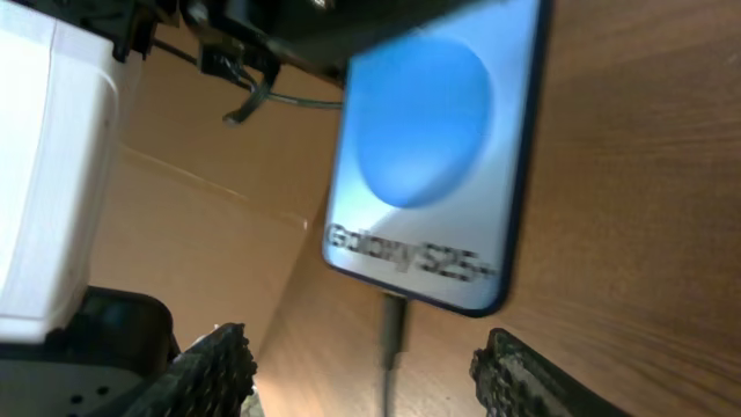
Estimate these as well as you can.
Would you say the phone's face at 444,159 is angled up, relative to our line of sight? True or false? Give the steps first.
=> Normal (right, down, forward): x=-0.66, y=-0.10, z=-0.74
Result: true
